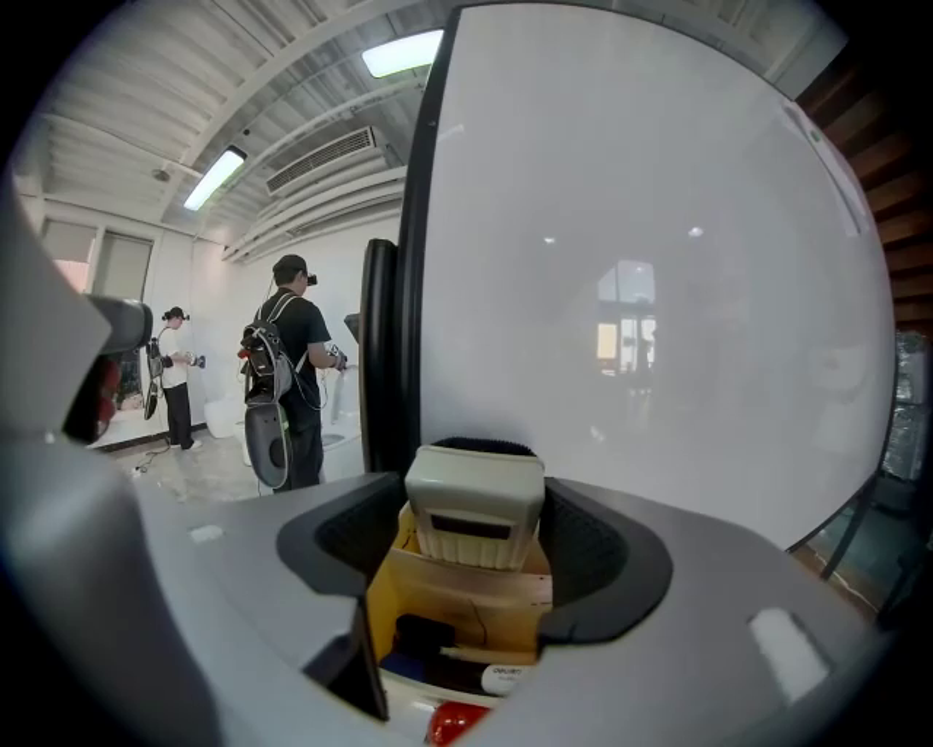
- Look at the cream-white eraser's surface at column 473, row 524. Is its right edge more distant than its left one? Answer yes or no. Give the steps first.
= Normal (right, down, forward): (-0.18, 0.31, -0.93)
Result: no
